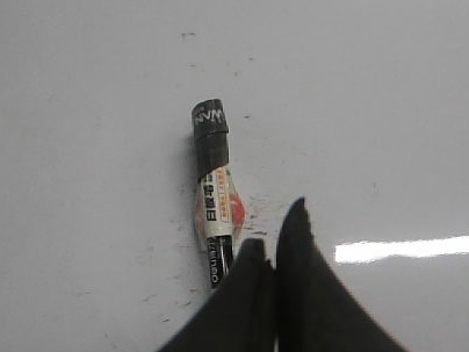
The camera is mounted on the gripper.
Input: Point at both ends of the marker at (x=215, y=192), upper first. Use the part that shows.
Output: (x=207, y=99) and (x=223, y=286)
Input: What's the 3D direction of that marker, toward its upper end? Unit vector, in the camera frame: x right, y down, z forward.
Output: [-0.09, -0.98, 0.15]
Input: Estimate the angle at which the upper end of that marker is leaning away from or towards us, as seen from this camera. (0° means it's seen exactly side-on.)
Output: 7 degrees away
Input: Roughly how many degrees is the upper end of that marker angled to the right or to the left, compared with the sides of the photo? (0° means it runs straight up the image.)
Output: 5 degrees left
